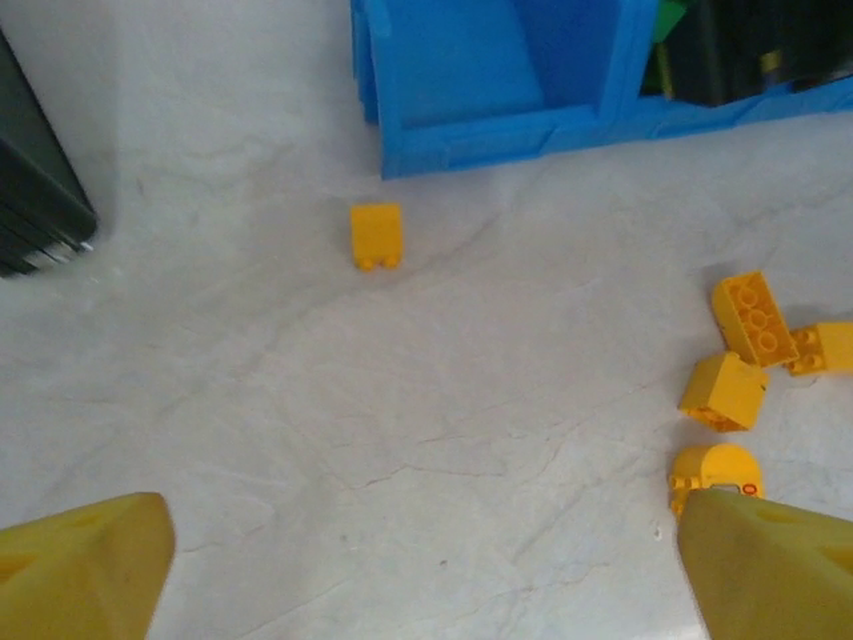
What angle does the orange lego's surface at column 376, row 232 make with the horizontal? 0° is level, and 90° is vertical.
17°.
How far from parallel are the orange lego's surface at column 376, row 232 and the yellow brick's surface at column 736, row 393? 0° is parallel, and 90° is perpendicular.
17°.
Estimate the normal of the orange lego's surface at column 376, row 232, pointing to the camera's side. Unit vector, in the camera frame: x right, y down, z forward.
[0.04, 0.03, -1.00]
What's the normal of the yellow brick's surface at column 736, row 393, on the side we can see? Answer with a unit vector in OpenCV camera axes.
[0.08, -0.26, -0.96]
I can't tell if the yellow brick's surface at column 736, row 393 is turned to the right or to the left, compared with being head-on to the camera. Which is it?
Right.
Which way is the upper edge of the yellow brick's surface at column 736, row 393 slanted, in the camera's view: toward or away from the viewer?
Away.
